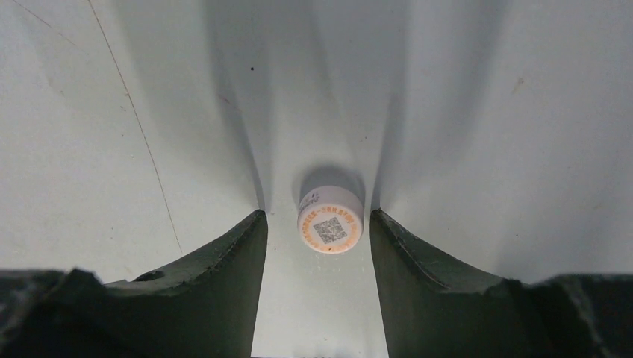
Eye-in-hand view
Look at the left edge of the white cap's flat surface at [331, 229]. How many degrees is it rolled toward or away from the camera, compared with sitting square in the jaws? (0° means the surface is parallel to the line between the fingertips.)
Away from the camera by 4°
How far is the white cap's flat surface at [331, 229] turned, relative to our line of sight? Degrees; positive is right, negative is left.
-3
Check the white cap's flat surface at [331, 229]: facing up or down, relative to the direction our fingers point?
Up
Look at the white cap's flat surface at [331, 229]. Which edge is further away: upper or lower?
The lower edge
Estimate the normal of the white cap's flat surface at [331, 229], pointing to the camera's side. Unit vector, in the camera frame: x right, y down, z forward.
[-0.08, 0.46, -0.89]
